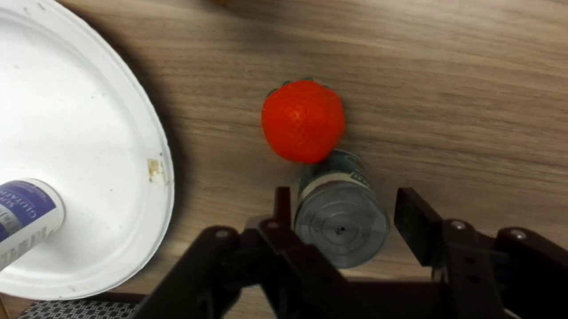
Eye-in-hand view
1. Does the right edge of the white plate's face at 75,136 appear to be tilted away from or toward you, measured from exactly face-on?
toward
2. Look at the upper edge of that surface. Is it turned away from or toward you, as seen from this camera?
toward
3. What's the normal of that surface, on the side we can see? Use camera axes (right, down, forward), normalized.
(-0.09, 0.32, -0.94)
